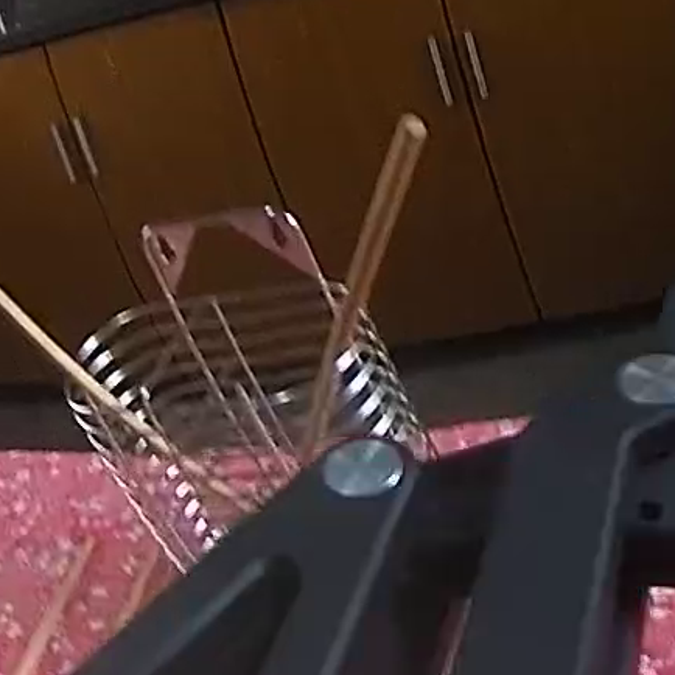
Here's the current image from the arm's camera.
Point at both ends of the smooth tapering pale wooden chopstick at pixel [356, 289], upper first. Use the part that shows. [419, 117] and [303, 462]
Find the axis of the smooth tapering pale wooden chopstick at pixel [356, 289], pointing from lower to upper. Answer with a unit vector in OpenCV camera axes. (0.24, -0.67, -0.70)
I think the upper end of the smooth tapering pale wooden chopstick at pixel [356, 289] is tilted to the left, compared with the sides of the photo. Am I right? no
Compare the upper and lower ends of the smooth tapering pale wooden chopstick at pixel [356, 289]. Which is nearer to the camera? upper
